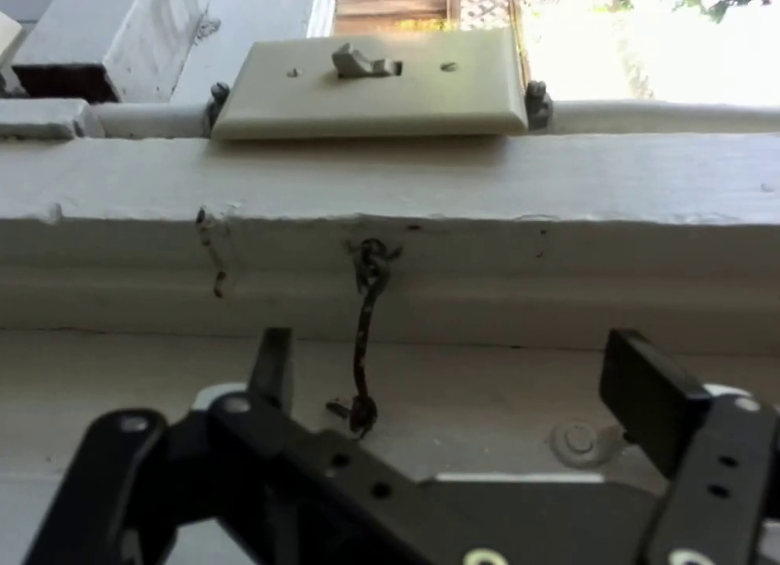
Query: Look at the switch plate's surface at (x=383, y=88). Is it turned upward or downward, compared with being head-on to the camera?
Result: Up.
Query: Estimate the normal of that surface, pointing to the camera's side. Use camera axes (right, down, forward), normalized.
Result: (-0.05, -0.60, -0.80)
